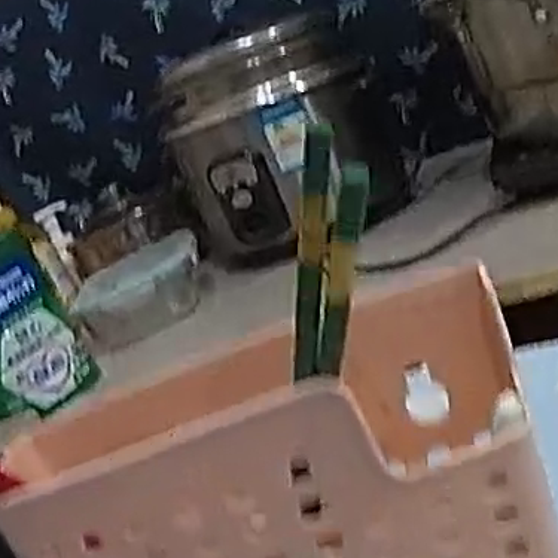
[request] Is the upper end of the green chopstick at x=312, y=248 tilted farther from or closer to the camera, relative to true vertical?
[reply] Closer.
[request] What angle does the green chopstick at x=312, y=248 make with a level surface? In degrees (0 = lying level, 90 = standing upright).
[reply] 65 deg.
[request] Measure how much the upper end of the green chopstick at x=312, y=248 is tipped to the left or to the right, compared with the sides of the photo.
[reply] 3 deg right.
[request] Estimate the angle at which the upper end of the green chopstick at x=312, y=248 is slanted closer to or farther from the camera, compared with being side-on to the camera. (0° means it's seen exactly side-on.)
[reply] 20 deg closer.
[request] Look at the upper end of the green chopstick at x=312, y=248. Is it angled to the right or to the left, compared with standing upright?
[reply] Right.
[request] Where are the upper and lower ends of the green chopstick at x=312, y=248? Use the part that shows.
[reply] x=319, y=119 and x=305, y=378
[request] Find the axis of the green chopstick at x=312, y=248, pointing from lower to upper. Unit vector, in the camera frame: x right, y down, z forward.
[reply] (0.02, -0.93, -0.36)
